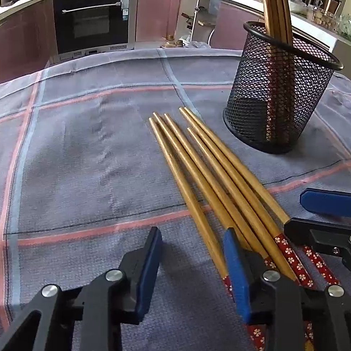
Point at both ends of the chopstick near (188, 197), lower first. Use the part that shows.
(228, 276) and (150, 117)
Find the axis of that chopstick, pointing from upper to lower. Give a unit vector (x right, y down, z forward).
x=0.35, y=0.74, z=-0.57
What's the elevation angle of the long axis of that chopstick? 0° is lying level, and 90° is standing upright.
2 degrees
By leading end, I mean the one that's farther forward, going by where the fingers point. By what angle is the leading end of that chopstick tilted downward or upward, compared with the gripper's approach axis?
39 degrees up
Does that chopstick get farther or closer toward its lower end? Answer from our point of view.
closer
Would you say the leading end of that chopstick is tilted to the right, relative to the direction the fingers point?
no
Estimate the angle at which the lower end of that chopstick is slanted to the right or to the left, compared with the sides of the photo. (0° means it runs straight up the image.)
26 degrees right
